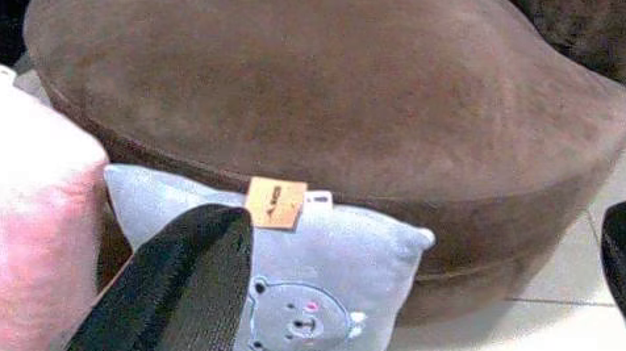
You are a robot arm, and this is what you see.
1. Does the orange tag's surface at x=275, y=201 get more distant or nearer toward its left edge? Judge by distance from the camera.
more distant
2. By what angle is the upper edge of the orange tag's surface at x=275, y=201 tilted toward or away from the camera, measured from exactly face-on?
29 degrees away
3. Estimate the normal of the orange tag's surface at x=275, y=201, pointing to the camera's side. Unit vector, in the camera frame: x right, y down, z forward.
[-0.22, -0.51, -0.83]
